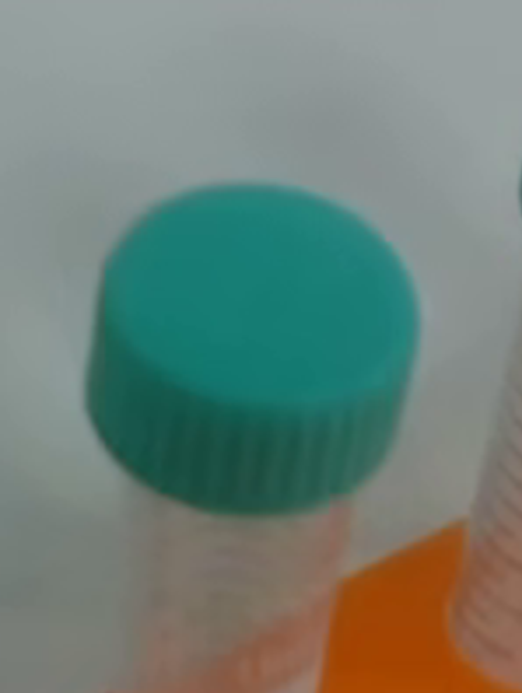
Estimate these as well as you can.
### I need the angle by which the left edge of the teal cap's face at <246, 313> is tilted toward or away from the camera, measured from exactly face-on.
Toward by 3°.

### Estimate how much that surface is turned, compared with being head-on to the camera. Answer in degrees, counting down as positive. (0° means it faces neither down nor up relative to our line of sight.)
-43

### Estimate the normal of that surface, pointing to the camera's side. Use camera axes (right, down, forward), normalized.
(0.04, -0.67, -0.74)

